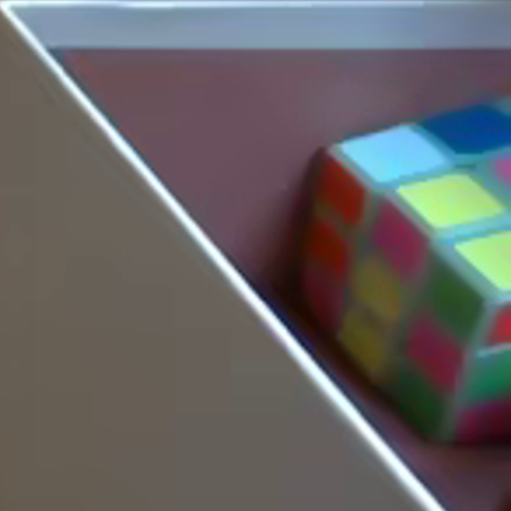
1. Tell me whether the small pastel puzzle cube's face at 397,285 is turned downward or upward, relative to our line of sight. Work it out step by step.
Normal (right, down, forward): [-0.79, 0.20, -0.57]
Result: downward
